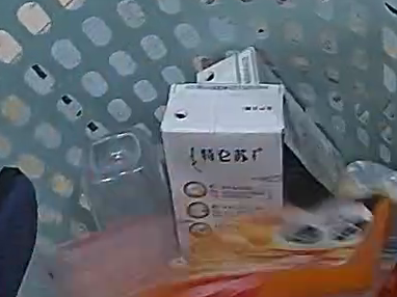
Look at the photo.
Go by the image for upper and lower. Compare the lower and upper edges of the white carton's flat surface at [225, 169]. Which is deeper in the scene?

the lower edge

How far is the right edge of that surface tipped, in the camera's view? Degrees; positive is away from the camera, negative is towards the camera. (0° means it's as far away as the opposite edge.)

-8

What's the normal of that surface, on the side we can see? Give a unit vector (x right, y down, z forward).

[-0.13, 0.67, -0.74]

